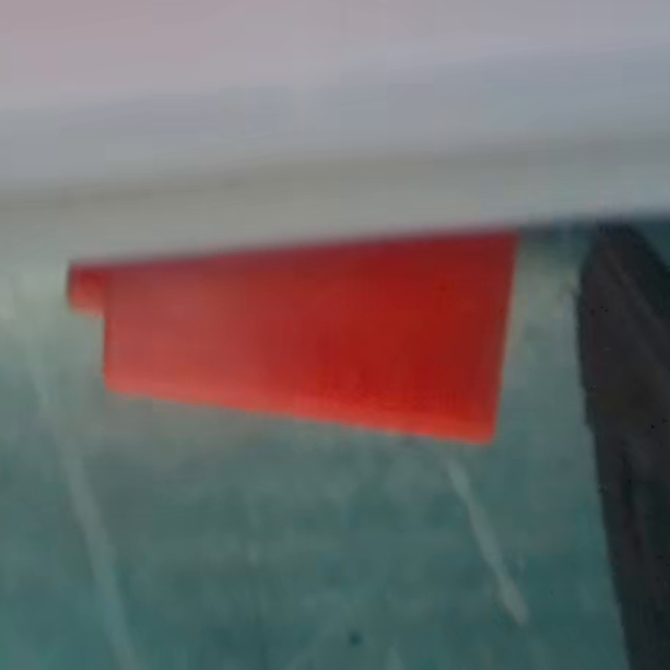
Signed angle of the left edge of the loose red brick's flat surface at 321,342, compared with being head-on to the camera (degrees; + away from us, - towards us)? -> 2
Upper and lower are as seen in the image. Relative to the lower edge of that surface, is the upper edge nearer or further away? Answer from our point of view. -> Nearer.
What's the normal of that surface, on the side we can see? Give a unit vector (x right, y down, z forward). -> x=-0.02, y=0.63, z=-0.77
